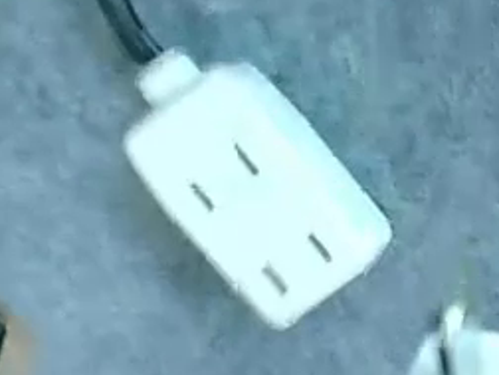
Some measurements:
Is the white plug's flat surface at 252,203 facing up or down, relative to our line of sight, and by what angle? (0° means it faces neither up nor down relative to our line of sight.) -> down by 12 degrees
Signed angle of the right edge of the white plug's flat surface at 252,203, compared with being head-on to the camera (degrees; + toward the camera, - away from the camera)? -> 20
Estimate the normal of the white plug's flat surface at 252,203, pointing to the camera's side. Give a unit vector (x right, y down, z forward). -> (-0.33, 0.18, -0.93)
